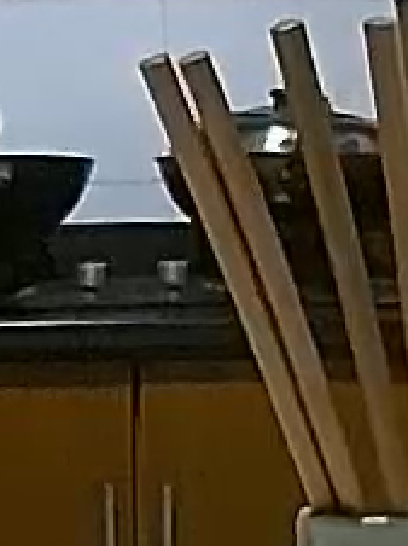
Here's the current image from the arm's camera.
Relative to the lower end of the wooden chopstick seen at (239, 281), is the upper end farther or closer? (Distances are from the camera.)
closer
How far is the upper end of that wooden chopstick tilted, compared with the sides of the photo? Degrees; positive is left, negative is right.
21
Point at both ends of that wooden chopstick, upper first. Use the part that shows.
(149, 56) and (324, 510)
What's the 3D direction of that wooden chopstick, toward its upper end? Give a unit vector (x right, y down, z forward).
[-0.33, -0.86, -0.40]
